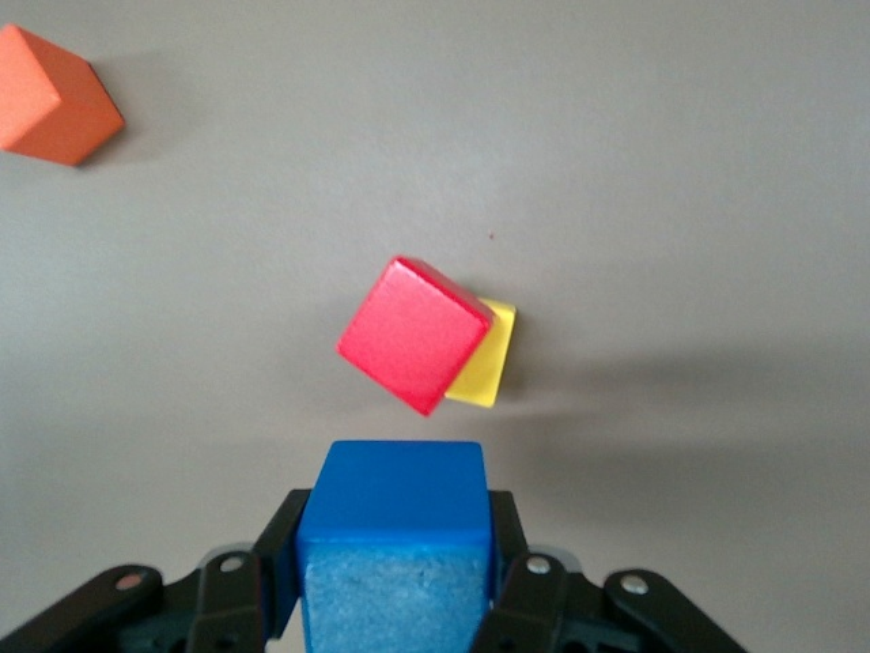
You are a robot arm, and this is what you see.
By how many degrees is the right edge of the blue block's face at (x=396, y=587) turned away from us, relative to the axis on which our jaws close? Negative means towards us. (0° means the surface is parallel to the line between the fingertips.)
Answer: -1
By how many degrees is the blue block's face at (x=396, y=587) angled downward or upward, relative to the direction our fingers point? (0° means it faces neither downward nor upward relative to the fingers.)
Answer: down by 4 degrees
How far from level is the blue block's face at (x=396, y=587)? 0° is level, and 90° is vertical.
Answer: 10 degrees
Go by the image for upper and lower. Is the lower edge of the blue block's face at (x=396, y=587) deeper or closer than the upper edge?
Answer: deeper
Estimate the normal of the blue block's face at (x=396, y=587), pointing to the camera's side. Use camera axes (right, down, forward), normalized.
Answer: [-0.01, 0.18, -0.98]
